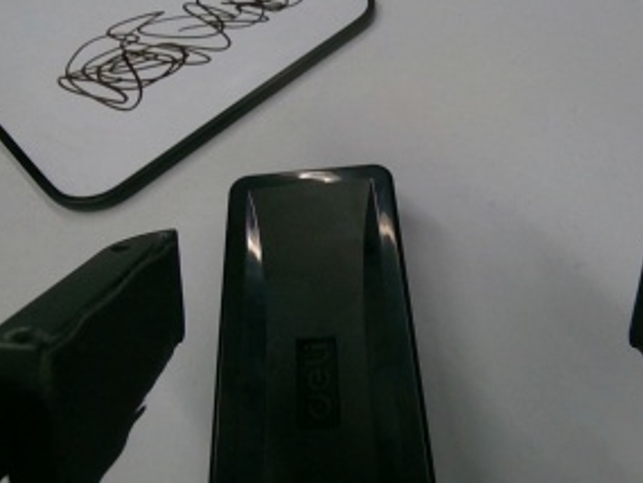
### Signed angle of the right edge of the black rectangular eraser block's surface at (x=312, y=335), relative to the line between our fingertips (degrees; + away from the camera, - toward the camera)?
-4

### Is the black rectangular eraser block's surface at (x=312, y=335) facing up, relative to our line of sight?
yes

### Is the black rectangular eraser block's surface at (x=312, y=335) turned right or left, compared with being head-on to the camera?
left

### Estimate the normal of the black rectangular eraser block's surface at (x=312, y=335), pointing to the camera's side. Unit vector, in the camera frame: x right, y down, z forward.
(-0.13, -0.41, -0.90)

